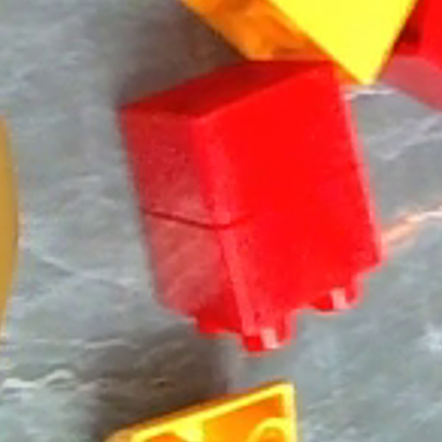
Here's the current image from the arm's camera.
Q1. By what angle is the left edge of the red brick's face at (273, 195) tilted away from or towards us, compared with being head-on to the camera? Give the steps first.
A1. Normal (right, down, forward): [0.50, 0.10, -0.86]
Result: Towards us by 33 degrees.

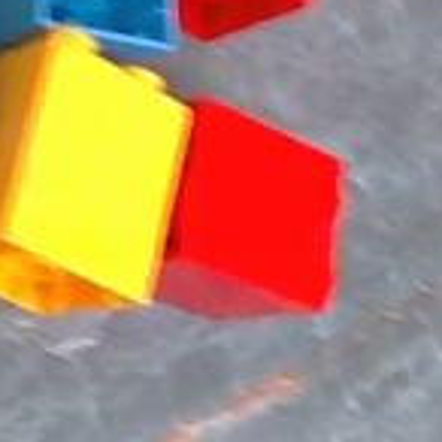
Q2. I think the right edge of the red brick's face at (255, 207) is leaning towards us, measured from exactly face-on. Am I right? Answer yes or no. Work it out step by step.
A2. Normal (right, down, forward): [0.68, -0.12, -0.72]
Result: No.

